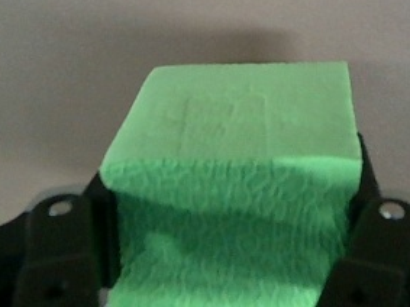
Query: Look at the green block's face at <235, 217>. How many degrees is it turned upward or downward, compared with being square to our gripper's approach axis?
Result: Downward by 4°.
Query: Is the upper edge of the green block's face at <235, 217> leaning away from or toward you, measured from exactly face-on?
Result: Toward me.
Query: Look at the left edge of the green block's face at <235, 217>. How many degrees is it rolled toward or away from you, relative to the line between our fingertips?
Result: Away from me by 2°.
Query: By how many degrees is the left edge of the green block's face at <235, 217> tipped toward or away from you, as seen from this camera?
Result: Away from me by 6°.
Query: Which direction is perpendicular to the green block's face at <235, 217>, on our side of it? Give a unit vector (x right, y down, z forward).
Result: x=-0.15, y=0.45, z=-0.88
